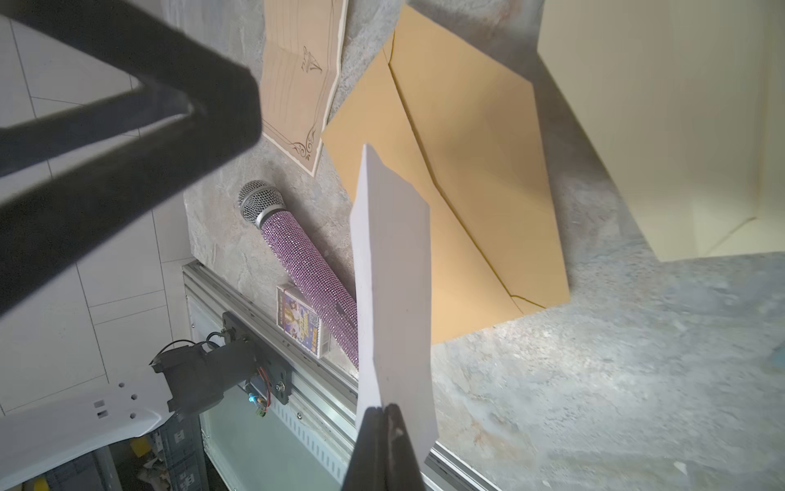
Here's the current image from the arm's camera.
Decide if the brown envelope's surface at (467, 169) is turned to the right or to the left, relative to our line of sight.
To the left.
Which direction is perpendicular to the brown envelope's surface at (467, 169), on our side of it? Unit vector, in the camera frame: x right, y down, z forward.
[-0.58, 0.18, -0.80]
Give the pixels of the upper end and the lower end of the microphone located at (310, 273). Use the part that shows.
(249, 181) and (367, 359)
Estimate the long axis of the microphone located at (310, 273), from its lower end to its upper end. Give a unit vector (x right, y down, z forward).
[-0.62, -0.74, 0.26]
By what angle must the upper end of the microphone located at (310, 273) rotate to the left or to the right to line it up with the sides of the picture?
Turn it 33 degrees to the right.
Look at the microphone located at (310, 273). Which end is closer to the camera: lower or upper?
The lower end.
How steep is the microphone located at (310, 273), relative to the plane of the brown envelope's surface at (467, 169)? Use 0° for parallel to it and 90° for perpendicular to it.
1 degree.
